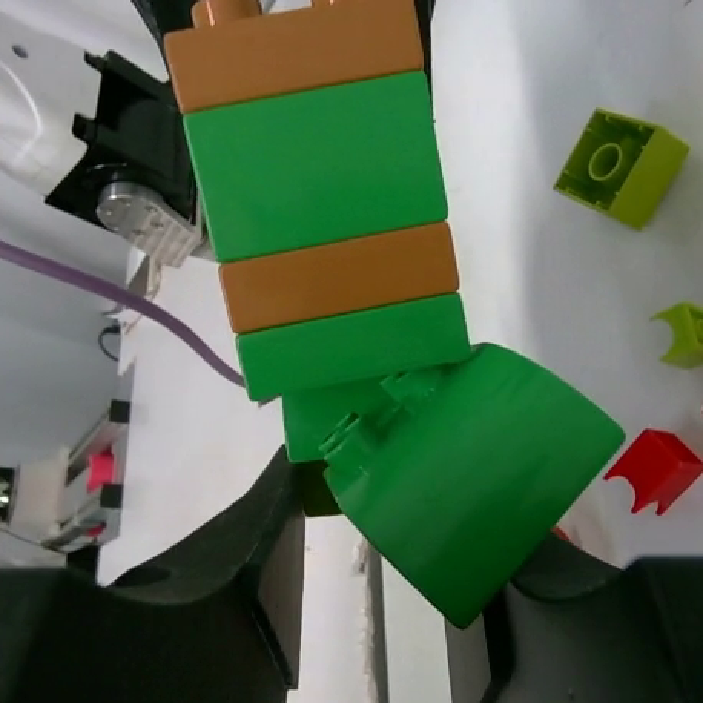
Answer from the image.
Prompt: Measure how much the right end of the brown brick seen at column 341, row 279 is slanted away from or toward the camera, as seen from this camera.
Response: 2 degrees toward

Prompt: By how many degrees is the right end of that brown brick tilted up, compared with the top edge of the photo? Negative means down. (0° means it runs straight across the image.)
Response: 11

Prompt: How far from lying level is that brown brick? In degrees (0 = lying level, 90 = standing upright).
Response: 49 degrees

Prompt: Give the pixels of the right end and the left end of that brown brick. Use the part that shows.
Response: column 454, row 257 and column 226, row 301

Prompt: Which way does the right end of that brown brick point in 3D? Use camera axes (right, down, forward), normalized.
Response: [0.98, -0.19, -0.04]

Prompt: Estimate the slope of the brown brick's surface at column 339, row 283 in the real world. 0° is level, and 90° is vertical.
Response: 61 degrees

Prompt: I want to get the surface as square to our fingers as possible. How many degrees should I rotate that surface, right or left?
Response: Turn it 3 degrees left

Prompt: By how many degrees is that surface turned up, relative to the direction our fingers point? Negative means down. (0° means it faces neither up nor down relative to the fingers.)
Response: 37

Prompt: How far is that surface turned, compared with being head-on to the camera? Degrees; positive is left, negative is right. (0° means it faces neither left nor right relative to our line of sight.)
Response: 1

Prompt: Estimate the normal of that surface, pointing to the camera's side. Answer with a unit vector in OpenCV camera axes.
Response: [-0.01, 0.16, -0.99]

